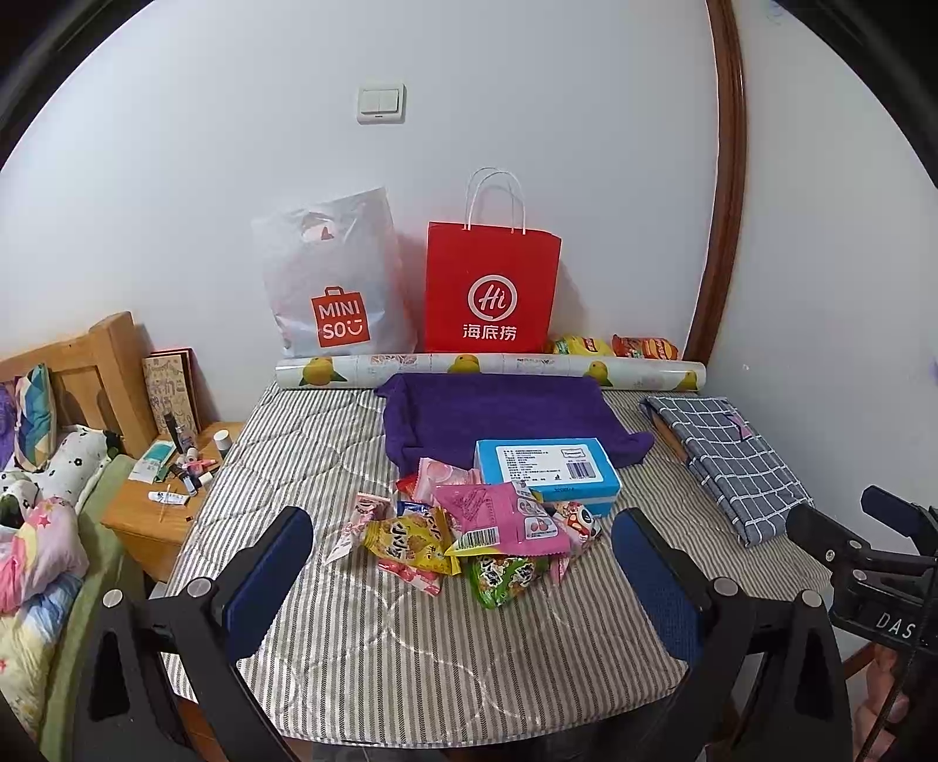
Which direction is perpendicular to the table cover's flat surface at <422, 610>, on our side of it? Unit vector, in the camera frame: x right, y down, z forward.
(0.08, -0.88, -0.47)

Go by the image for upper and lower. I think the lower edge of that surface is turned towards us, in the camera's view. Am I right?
Yes.

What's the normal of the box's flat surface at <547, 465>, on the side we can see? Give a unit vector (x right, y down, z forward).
(0.07, -0.86, -0.50)

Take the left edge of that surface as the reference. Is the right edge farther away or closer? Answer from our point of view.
Farther away.

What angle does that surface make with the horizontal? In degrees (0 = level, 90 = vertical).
2 degrees.

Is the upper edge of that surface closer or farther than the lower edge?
Farther.

